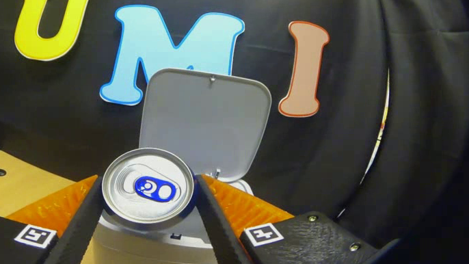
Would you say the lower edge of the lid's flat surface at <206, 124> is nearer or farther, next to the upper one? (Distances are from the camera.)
farther
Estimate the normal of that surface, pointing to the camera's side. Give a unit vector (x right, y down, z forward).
x=0.09, y=0.37, z=-0.93
